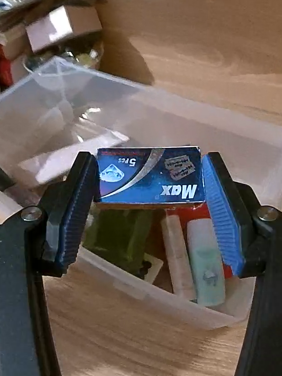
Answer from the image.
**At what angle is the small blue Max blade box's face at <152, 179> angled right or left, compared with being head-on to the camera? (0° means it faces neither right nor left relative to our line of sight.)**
0 degrees.

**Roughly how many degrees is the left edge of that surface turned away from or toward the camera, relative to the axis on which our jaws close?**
Away by 1 degree.

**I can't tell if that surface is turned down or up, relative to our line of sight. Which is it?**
Up.

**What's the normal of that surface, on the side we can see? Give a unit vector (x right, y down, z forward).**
x=-0.03, y=-0.29, z=-0.96

